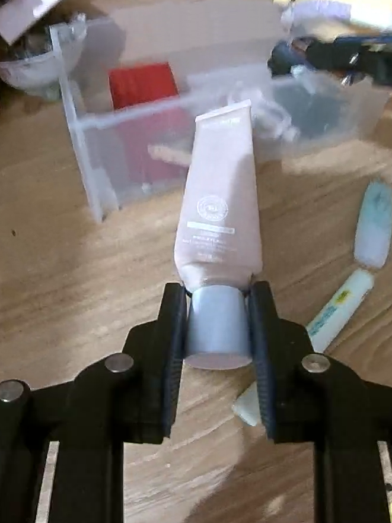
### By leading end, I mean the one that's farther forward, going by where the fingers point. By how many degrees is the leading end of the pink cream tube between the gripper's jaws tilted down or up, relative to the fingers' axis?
26° up

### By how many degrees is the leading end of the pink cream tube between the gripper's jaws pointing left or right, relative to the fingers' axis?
2° right

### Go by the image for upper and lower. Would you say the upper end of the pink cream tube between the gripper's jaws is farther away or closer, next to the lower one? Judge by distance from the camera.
farther away

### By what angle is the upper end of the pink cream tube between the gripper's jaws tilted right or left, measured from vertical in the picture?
2° right

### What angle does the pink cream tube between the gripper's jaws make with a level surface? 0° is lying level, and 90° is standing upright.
6°

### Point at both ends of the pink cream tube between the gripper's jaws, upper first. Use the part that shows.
(224, 100) and (215, 369)

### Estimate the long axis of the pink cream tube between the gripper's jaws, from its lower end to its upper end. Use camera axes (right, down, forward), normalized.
x=0.07, y=-0.77, z=0.63

